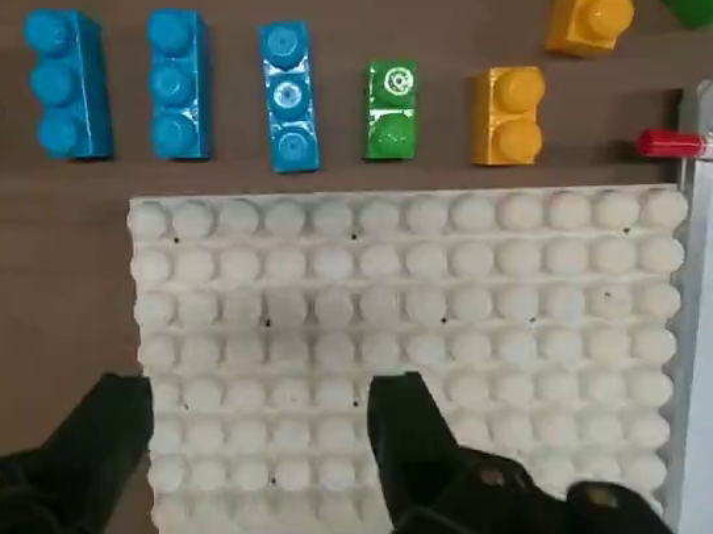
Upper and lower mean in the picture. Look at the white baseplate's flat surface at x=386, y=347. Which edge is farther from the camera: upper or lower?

the lower edge

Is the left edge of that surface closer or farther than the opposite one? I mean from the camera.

closer

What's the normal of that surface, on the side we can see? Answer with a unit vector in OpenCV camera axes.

[0.09, 0.24, -0.97]

